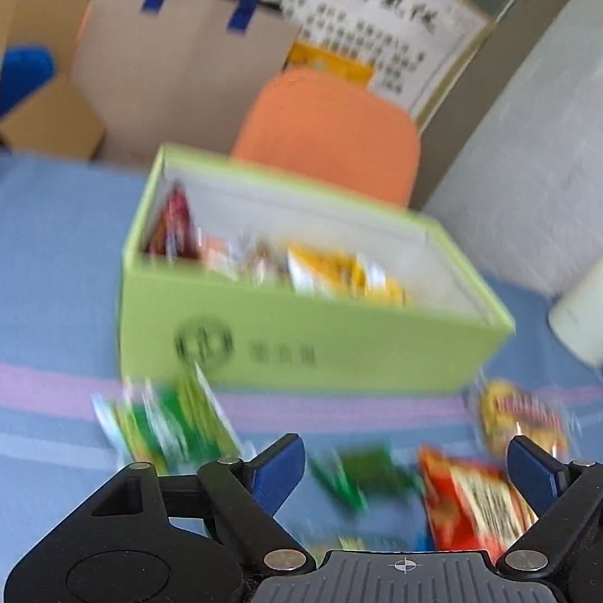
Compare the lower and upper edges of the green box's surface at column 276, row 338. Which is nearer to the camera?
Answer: The upper edge.
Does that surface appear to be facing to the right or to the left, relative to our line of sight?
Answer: To the right.
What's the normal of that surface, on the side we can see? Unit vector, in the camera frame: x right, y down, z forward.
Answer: x=0.20, y=0.65, z=-0.74
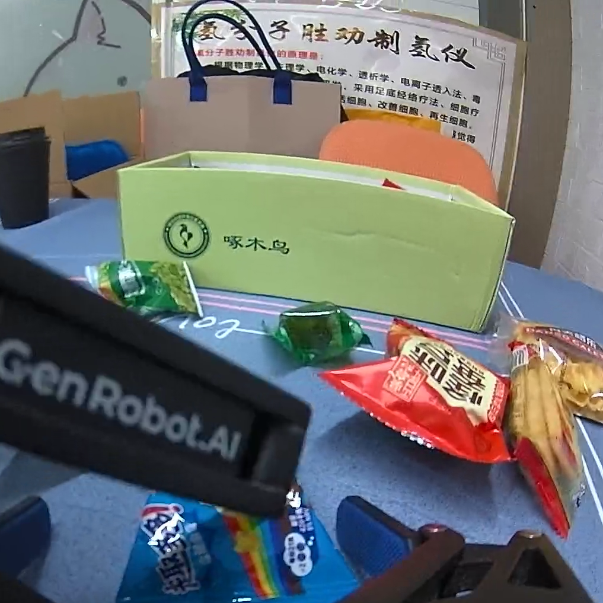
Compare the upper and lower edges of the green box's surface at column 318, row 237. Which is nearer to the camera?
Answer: The upper edge.
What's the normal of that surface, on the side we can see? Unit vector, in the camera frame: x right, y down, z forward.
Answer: x=-0.09, y=0.38, z=-0.92
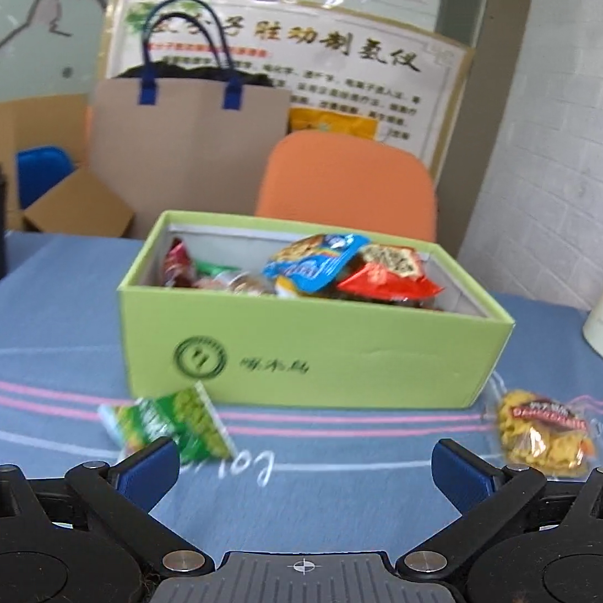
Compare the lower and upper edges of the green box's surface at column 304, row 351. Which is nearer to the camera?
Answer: The upper edge.
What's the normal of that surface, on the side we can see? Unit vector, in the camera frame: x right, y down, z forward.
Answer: x=0.13, y=0.50, z=-0.86
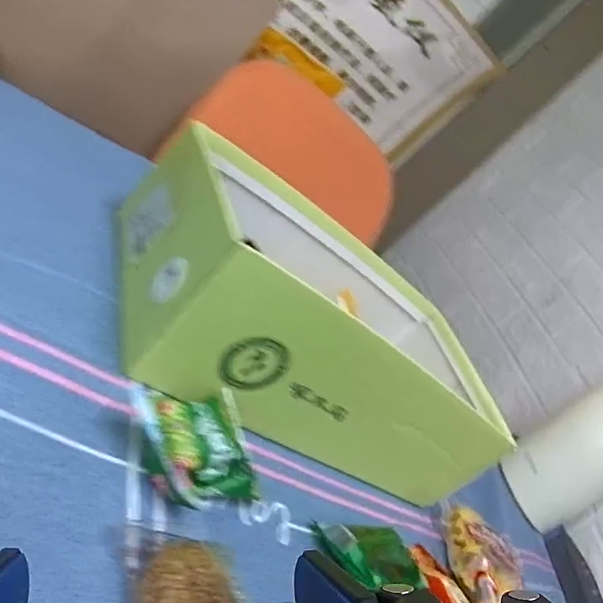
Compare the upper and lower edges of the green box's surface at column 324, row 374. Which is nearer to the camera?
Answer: The upper edge.
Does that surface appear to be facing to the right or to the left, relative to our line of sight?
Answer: To the right.
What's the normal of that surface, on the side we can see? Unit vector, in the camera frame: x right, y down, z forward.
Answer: x=0.25, y=0.61, z=-0.75
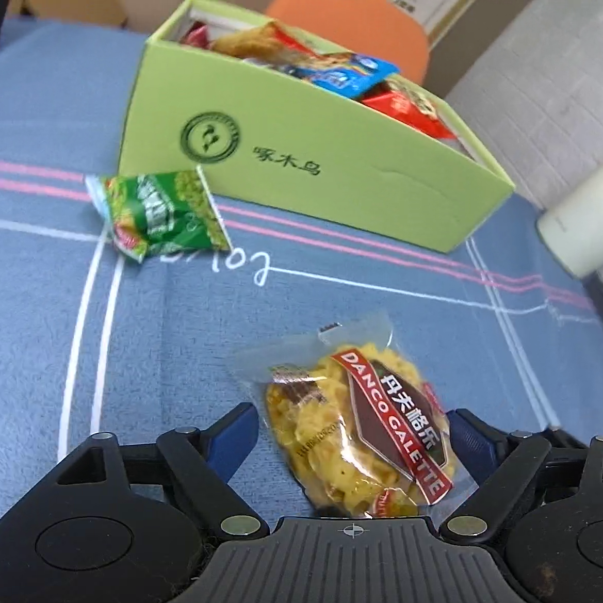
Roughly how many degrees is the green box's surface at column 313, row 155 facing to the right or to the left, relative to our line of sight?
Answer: To the right by 11°.
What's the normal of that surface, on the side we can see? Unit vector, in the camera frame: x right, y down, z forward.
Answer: x=0.16, y=0.81, z=-0.57
